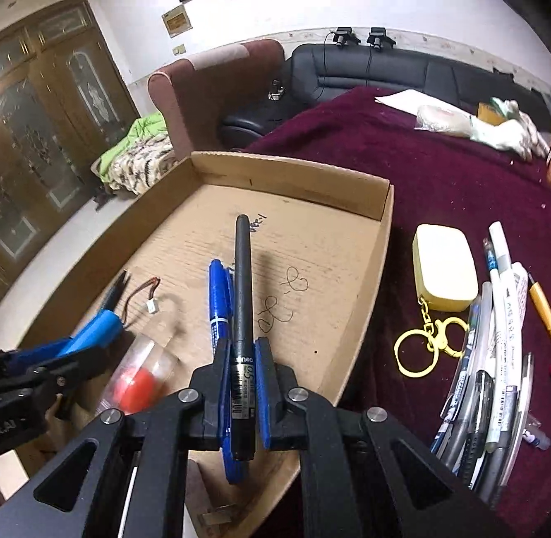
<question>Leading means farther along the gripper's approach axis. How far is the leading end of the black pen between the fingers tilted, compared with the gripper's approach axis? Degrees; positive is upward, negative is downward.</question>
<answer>41</answer>
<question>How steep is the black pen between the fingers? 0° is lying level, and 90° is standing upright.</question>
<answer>3°</answer>
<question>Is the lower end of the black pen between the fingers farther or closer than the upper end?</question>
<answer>closer</answer>
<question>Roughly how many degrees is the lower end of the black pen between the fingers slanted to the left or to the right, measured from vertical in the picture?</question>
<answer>0°</answer>
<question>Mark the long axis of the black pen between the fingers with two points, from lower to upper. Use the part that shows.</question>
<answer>x=242, y=460 and x=243, y=214</answer>
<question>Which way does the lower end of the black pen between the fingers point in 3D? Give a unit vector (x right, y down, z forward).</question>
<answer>(0.07, 0.81, -0.59)</answer>
